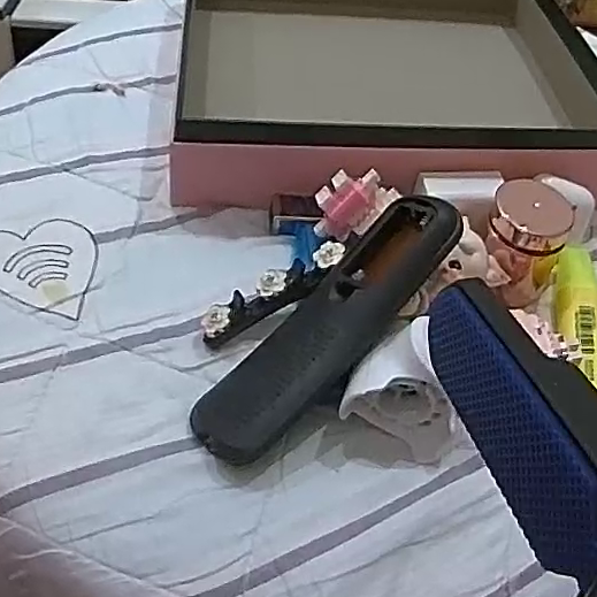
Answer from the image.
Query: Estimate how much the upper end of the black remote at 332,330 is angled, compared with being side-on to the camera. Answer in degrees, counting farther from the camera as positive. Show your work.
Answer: Ends: upper 444,199; lower 211,453
Axis, lower to upper (right, down, forward): x=0.66, y=-0.71, z=0.24
Result: 15
